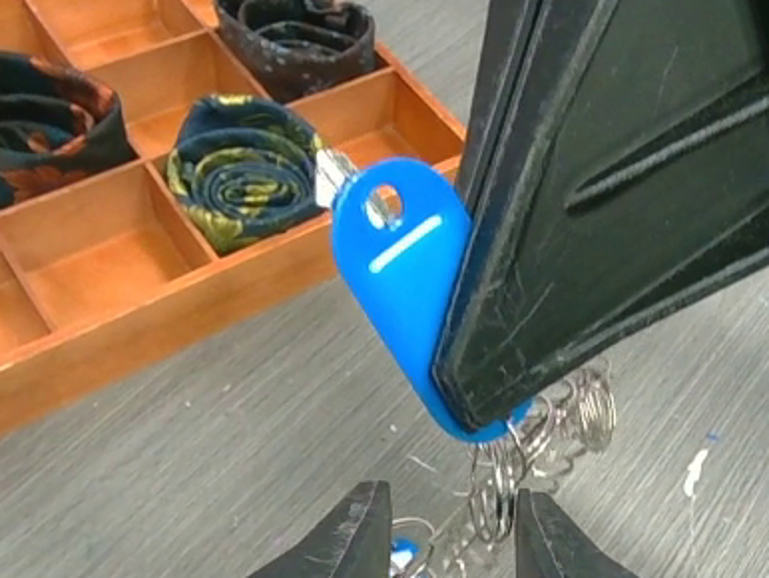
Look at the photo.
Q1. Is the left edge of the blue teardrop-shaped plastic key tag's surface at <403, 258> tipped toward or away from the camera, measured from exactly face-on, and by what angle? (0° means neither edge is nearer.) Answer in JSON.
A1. {"direction": "toward", "degrees": 24}

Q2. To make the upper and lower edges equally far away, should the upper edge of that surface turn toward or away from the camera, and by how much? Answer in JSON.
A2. {"turn": "away", "degrees": 2}

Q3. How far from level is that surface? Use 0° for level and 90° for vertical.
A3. 45°.

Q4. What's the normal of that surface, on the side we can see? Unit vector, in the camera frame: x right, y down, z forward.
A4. [0.39, 0.06, -0.92]

